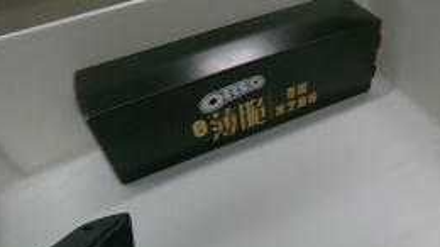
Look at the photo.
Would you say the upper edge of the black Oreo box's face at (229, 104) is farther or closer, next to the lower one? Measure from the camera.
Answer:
Closer.
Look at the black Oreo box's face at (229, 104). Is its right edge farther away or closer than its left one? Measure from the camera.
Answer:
Farther away.
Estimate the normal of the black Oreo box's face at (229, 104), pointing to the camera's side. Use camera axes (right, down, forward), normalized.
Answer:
(0.34, 0.51, -0.79)
